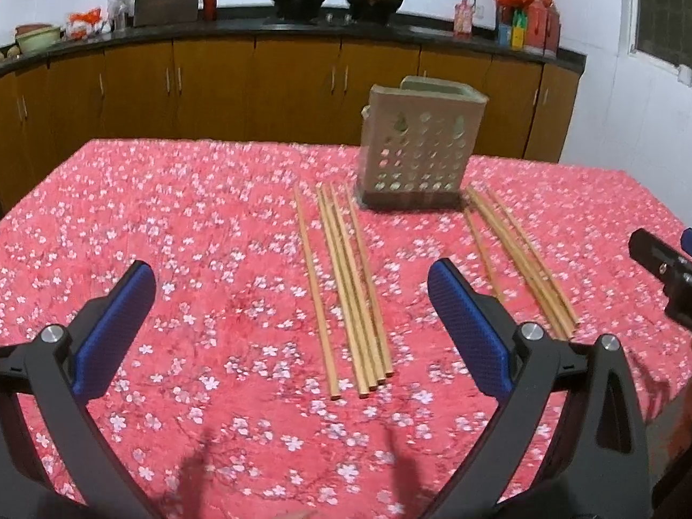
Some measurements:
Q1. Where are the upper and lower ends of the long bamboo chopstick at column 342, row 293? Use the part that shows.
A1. column 318, row 188 and column 364, row 397

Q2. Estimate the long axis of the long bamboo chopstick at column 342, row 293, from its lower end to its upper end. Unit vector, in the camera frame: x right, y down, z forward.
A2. [-0.19, -0.68, 0.71]

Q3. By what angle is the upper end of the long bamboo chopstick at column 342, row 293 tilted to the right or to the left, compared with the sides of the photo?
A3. 13 degrees to the left.

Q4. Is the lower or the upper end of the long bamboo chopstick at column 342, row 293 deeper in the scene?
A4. The upper end.

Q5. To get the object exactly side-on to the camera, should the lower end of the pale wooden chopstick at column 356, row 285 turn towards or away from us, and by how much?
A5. Turn it 46 degrees away from us.

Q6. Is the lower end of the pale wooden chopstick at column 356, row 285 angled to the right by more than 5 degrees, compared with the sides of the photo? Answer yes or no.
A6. Yes.

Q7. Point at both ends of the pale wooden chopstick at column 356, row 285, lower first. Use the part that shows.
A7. column 379, row 384 and column 330, row 186

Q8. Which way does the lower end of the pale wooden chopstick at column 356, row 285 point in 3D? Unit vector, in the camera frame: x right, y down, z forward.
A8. [0.17, 0.68, -0.71]

